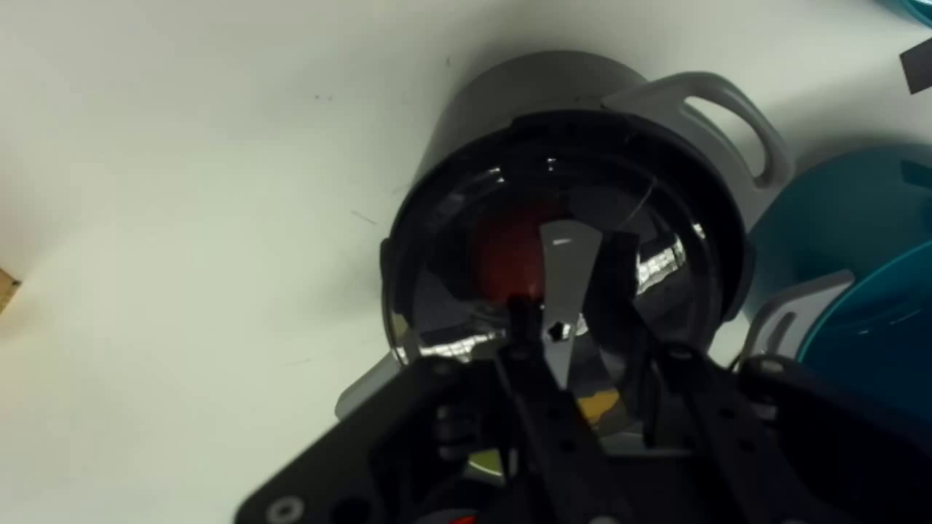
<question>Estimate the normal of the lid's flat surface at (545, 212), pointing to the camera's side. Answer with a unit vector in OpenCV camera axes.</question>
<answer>[-0.08, 0.49, -0.87]</answer>
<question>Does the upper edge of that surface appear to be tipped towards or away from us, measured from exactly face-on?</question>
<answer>towards us</answer>
